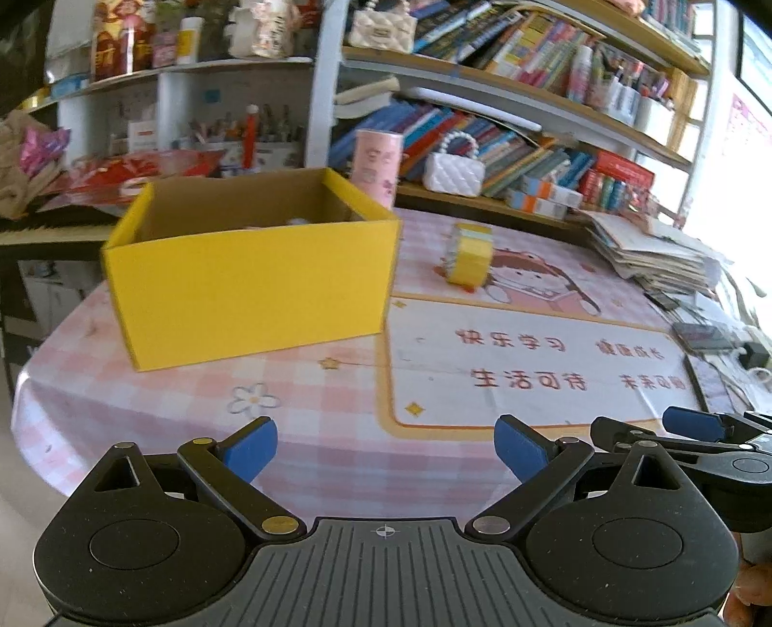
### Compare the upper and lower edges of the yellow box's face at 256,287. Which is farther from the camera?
the lower edge

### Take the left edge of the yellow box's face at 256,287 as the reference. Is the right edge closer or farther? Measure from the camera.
farther

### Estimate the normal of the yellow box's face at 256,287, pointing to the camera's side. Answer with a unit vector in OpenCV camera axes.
x=0.42, y=0.56, z=-0.71

